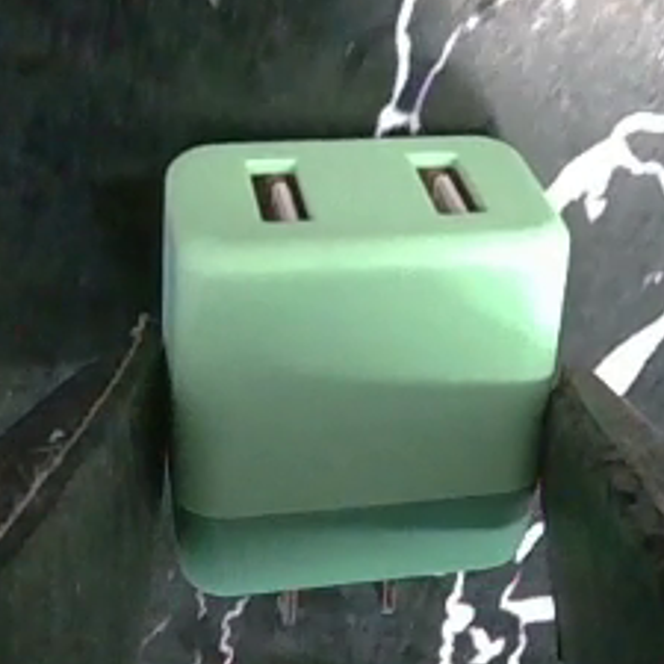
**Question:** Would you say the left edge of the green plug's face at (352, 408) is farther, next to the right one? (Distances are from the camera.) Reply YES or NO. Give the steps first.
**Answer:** Normal (right, down, forward): [0.16, 0.42, -0.89]
Result: NO

